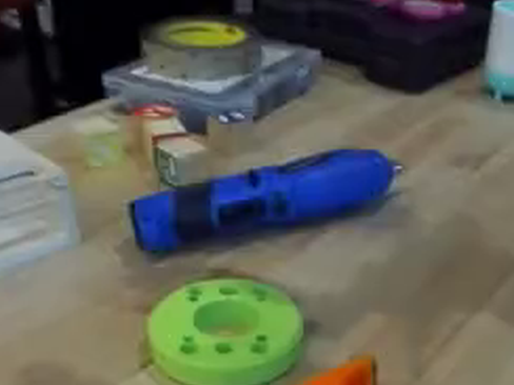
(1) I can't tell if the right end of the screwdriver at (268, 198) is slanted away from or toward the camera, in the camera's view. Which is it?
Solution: away
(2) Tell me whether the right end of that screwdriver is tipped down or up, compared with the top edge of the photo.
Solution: up
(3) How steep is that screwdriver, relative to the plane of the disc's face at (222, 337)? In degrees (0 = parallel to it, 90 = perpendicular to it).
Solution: 4°
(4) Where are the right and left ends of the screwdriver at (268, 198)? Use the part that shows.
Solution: (399, 167) and (132, 230)
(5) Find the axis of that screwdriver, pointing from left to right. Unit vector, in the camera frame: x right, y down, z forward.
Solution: [0.93, -0.23, 0.28]
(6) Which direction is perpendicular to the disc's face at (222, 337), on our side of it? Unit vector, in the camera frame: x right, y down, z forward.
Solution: [-0.01, -0.88, -0.47]
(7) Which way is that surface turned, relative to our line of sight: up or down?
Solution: up
